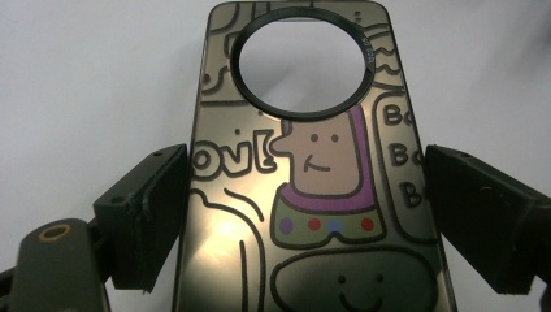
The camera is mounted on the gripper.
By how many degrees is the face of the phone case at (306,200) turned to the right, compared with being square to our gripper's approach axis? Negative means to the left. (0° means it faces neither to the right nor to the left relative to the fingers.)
-1
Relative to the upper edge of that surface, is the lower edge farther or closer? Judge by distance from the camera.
Closer
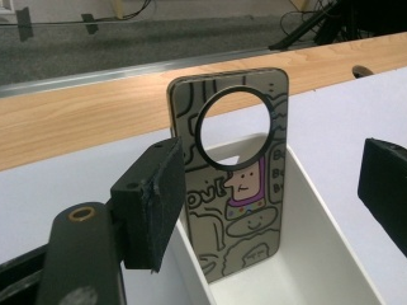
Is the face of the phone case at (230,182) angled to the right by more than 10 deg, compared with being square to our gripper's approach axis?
Yep
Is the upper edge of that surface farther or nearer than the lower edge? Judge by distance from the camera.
Nearer
